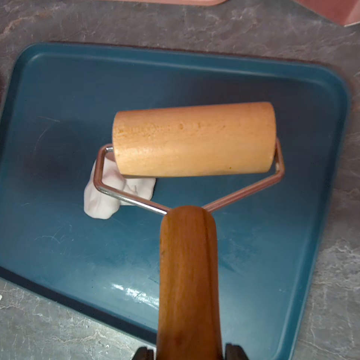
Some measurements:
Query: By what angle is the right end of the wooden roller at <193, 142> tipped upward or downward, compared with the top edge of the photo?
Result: 2° up
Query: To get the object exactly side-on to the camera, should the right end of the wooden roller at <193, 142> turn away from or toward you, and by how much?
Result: turn it 1° away from me
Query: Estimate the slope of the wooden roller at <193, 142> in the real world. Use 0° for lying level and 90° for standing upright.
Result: 12°
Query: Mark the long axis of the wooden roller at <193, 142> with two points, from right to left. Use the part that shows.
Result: <276, 138> and <112, 145>
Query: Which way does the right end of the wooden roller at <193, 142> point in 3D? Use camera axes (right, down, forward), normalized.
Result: x=1.00, y=-0.03, z=-0.08
